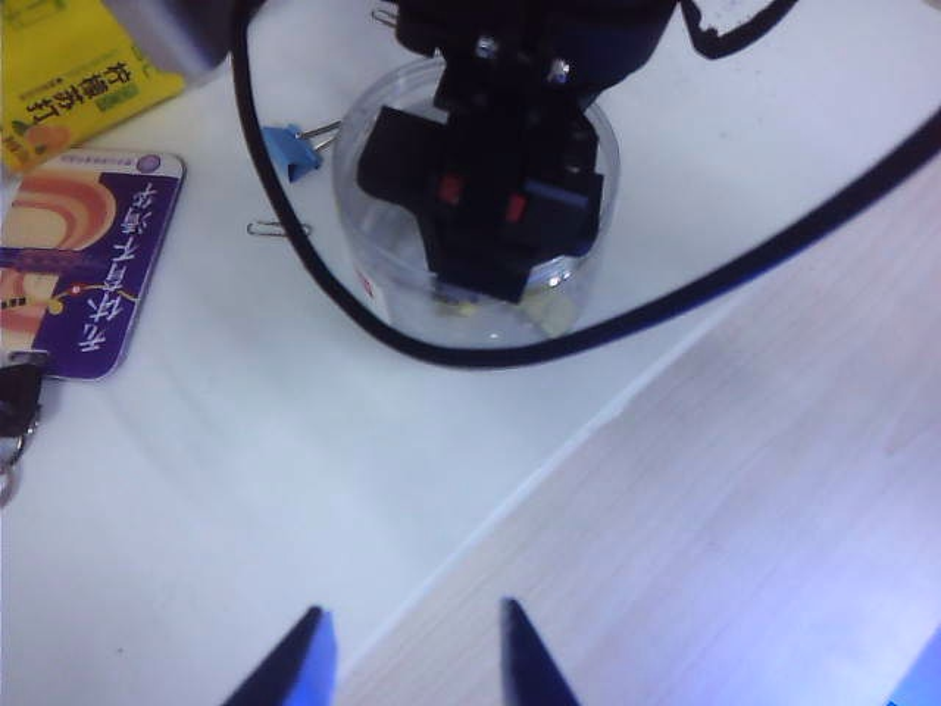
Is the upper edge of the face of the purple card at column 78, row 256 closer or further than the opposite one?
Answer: further
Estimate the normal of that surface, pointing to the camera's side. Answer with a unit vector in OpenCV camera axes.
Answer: [0.03, -0.42, -0.91]
